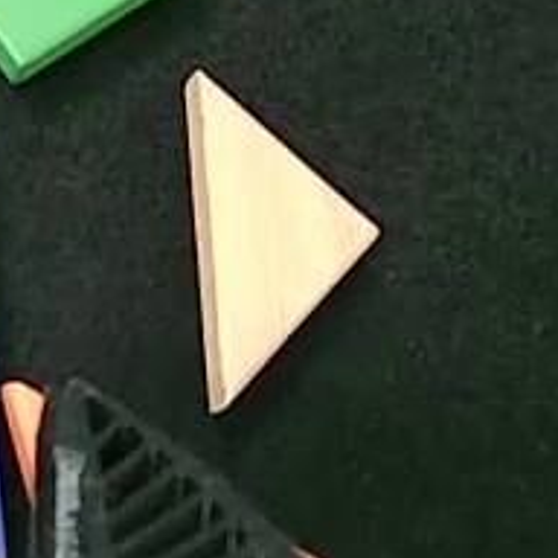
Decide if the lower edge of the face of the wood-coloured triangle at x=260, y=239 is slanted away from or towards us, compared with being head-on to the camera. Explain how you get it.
Normal (right, down, forward): [0.31, -0.20, -0.93]
Result: towards
